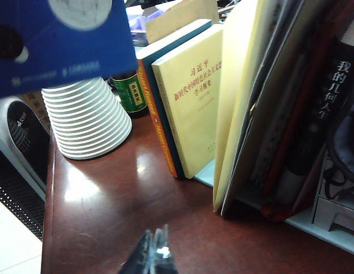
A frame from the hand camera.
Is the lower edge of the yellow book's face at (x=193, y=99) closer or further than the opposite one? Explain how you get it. Normal (right, down, forward): (0.65, 0.38, -0.66)
Result: Further.
